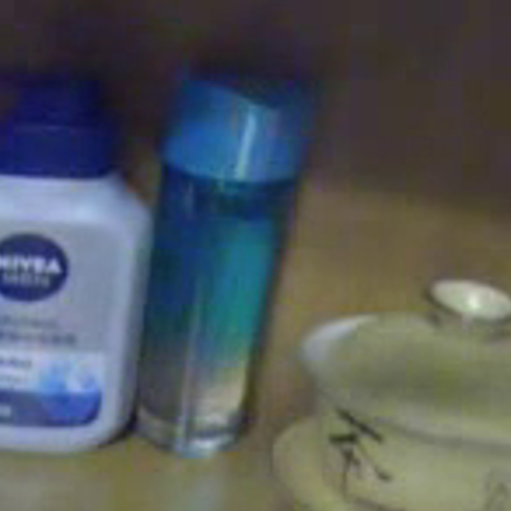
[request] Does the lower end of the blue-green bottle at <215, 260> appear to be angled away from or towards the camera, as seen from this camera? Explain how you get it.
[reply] Ends: lower <191, 454>; upper <245, 71>
Axis, upper to lower (right, down, forward): [-0.11, 0.92, 0.37]
Result: away
